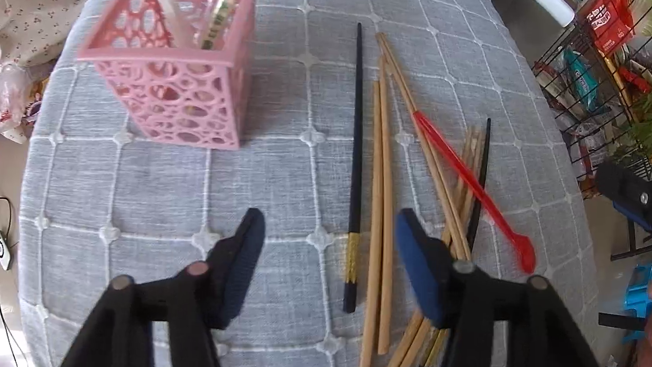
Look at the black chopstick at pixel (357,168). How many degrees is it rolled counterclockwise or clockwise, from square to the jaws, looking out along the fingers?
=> Clockwise by 6°.
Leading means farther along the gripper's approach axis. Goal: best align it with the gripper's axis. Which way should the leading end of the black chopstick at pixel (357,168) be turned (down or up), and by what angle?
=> Turn it down by 48°.
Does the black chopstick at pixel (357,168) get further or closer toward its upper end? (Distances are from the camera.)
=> Further.
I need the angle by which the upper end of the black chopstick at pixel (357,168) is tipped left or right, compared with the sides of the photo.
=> Right by 2°.
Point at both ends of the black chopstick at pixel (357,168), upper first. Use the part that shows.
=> (359,22) and (348,313)
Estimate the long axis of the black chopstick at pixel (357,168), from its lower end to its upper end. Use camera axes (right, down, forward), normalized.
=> x=0.08, y=-0.95, z=0.32
